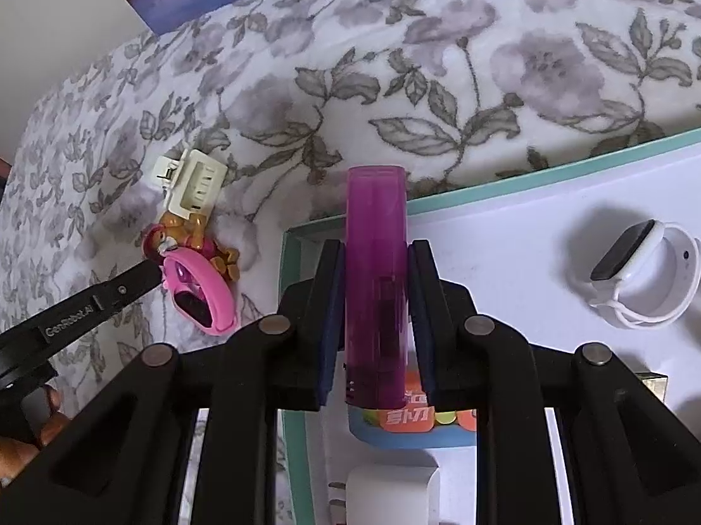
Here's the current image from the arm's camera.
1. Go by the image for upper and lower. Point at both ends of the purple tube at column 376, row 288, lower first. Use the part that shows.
column 373, row 408 and column 379, row 166
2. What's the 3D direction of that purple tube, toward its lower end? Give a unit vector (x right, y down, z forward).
(-0.03, 1.00, 0.08)
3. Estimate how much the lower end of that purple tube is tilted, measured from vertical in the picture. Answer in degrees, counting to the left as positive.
1
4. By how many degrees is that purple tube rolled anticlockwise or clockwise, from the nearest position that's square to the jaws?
1° clockwise
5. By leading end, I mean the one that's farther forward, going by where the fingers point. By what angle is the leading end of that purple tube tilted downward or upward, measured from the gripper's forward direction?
63° up
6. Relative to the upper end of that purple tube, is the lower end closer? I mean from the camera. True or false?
false
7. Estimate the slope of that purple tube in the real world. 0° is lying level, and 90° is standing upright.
13°
